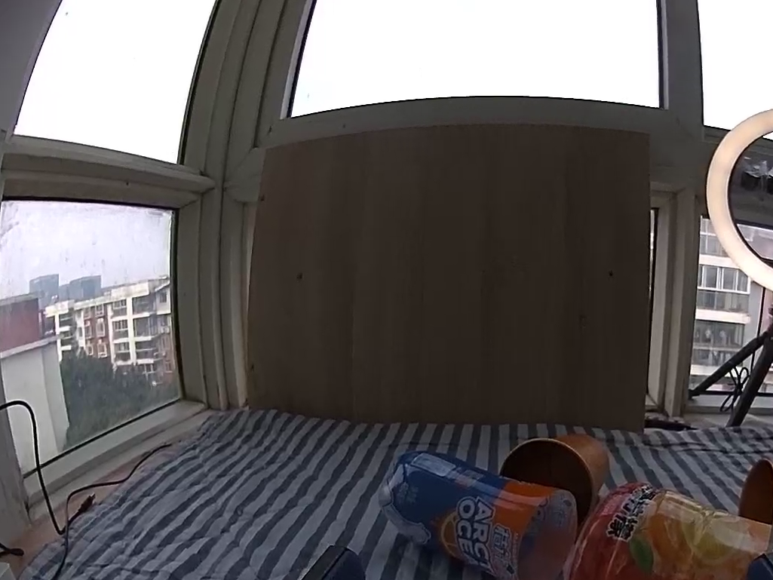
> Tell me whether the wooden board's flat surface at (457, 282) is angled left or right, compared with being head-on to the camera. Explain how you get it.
Normal (right, down, forward): [-0.30, -0.11, -0.95]
Result: Left.
